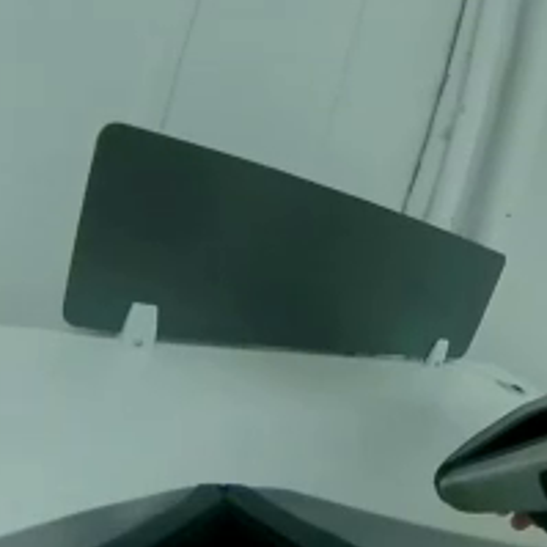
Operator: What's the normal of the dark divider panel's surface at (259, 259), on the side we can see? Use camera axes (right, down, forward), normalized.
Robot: x=0.48, y=0.35, z=-0.81
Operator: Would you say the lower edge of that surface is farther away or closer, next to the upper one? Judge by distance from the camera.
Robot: Farther away.
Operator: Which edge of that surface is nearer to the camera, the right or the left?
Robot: Left.
